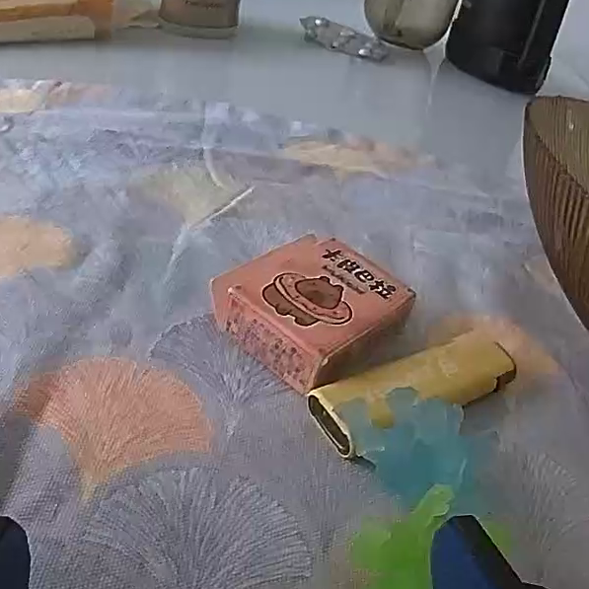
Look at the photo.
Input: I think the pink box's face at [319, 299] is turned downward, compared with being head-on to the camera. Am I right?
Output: No
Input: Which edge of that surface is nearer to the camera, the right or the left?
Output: Left
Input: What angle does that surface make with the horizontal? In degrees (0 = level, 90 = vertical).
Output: 1°
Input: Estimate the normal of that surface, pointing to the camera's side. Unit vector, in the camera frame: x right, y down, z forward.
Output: x=0.21, y=-0.76, z=-0.61
